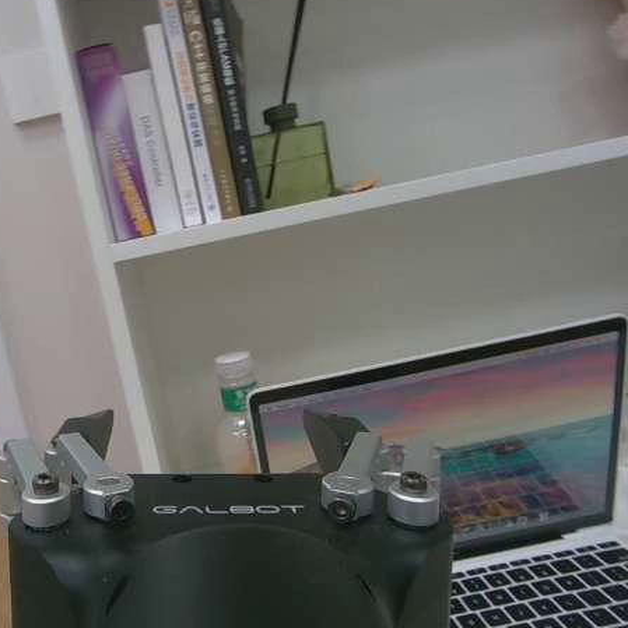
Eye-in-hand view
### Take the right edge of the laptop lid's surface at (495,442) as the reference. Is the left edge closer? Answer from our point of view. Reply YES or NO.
YES

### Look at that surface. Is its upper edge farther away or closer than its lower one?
closer

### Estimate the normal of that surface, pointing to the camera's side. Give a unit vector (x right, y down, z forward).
x=0.27, y=0.34, z=-0.90

